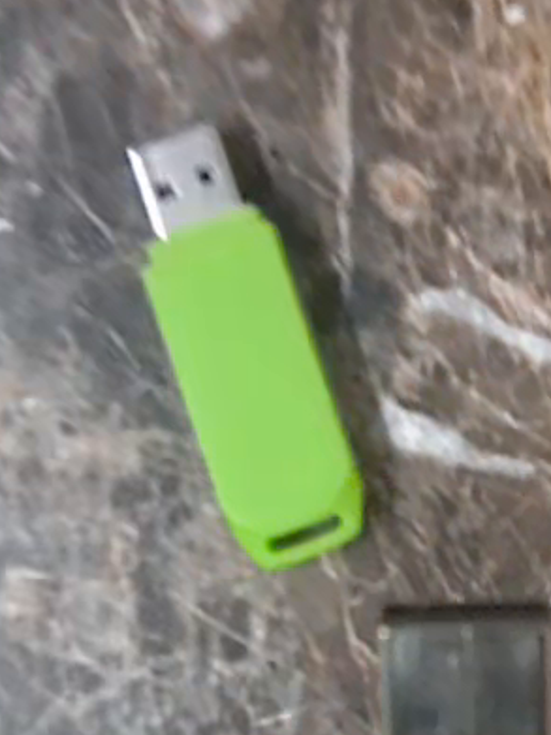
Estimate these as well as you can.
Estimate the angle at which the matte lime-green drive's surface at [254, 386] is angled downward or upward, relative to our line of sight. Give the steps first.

Normal (right, down, forward): x=-0.14, y=0.02, z=-0.99
Result: down by 2 deg

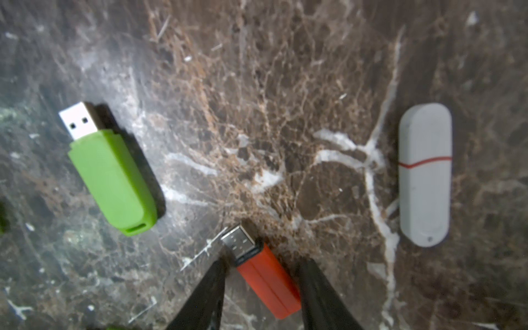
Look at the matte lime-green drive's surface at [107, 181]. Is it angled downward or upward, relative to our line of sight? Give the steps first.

Normal (right, down, forward): x=-0.01, y=0.24, z=-0.97
Result: down

